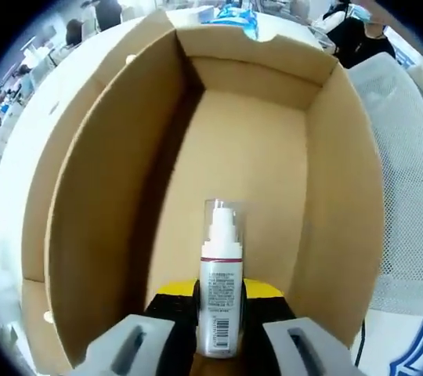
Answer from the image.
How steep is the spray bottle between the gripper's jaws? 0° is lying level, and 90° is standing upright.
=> 11 degrees
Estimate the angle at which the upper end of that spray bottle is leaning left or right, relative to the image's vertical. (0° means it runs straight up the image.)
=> 1 degree right
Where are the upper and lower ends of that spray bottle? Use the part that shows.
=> (221, 200) and (220, 358)
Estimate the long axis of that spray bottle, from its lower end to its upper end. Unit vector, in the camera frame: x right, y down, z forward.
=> (0.03, -0.89, 0.45)
